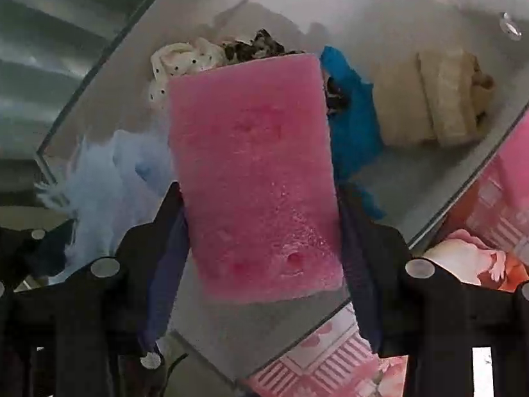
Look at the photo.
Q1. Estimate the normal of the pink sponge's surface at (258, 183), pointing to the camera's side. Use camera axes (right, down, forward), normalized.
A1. [-0.07, 0.31, -0.95]

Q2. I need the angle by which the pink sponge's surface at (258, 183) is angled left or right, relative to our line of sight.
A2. Left by 5 degrees.

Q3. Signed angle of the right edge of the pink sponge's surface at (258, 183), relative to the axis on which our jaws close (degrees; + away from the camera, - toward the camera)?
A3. -4

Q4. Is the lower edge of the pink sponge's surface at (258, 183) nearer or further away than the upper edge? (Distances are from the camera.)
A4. Further away.

